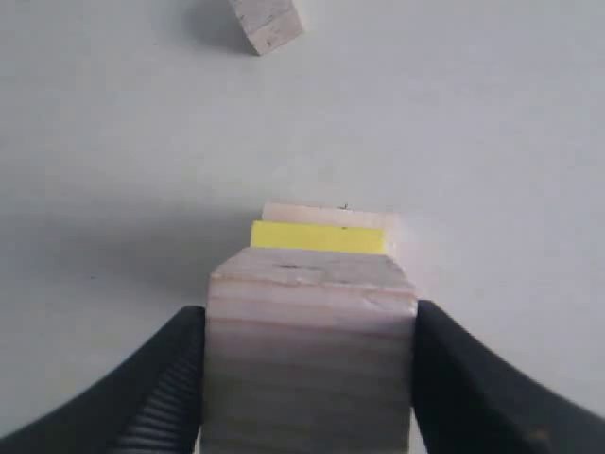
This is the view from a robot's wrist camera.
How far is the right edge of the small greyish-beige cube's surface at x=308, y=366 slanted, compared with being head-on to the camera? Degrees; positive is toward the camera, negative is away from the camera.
3
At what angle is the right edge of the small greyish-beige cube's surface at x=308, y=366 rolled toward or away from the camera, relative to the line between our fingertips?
5° toward the camera.
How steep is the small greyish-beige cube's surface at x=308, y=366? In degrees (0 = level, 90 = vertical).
8°.
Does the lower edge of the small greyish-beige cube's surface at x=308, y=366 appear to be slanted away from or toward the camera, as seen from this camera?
Away from the camera.
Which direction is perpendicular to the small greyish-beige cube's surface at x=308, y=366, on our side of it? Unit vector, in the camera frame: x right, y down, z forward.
(-0.07, 0.08, -0.99)
